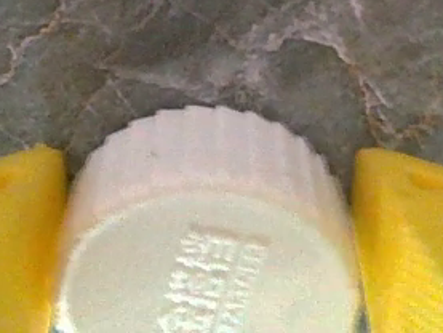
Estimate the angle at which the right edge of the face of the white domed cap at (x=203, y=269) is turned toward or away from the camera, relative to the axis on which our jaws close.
1 degree away from the camera.
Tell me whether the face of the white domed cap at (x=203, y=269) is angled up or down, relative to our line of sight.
Down.
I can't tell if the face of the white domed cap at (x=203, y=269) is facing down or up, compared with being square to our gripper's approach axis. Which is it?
Up.
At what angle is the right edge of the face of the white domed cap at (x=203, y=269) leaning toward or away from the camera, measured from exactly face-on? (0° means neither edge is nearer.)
0 degrees.
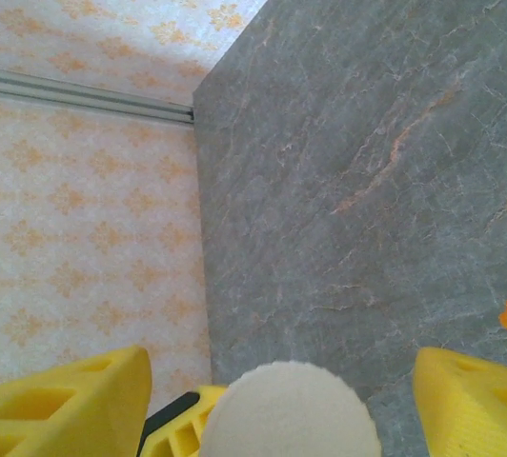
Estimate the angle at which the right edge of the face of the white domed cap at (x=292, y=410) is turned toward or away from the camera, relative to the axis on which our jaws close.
5 degrees toward the camera.
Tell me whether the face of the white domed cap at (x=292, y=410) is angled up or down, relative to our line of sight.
Up.
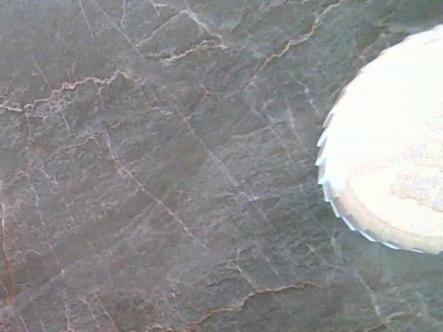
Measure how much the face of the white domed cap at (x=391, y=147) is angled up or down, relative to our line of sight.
9 degrees up.
